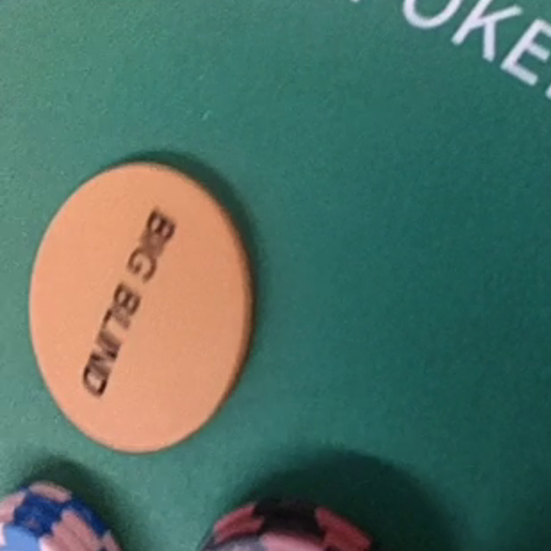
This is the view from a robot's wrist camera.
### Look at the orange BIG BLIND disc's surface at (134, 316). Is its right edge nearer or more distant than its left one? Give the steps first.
Normal (right, down, forward): [-0.38, -0.02, -0.92]
Result: Nearer.

